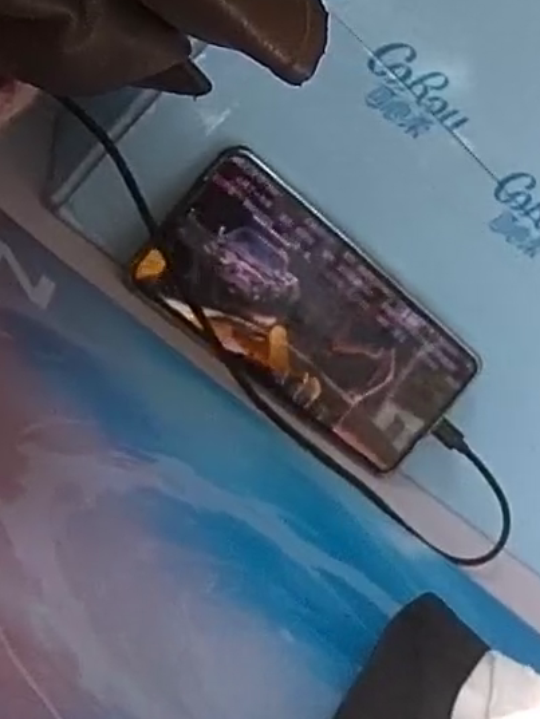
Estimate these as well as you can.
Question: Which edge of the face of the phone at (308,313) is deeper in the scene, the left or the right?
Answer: the right edge

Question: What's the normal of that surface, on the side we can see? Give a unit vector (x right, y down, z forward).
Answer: (0.25, 0.25, -0.94)

